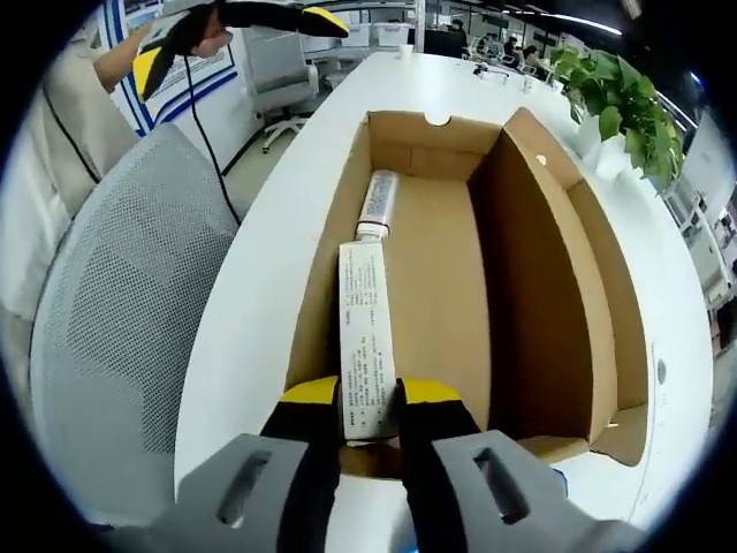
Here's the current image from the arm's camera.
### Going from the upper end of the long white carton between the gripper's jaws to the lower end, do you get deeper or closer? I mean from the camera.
Closer.

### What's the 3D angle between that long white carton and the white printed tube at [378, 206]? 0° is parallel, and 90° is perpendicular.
12°.

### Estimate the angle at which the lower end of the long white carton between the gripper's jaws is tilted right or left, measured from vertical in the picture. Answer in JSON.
{"direction": "right", "degrees": 2}

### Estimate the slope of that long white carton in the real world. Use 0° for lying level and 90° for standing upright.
0°.

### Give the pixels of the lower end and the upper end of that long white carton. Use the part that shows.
[368, 438] and [362, 242]

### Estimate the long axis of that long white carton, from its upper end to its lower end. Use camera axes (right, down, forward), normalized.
(0.03, 0.87, -0.49)

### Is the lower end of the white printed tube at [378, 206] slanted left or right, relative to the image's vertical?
Left.

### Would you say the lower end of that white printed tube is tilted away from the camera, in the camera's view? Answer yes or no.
No.

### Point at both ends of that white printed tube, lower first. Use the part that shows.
[369, 243] and [386, 169]

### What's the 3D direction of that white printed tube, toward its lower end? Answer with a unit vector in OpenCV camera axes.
(-0.18, 0.86, -0.47)

